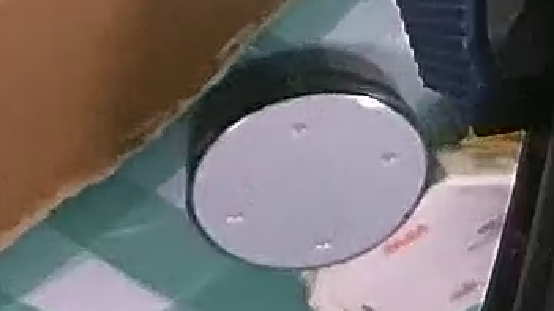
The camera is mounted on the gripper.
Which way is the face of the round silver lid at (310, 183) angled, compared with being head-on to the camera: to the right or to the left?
Right.
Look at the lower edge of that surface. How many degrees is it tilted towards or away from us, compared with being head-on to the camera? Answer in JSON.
{"direction": "away", "degrees": 36}
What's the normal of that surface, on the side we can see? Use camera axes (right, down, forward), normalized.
x=0.13, y=0.55, z=-0.82
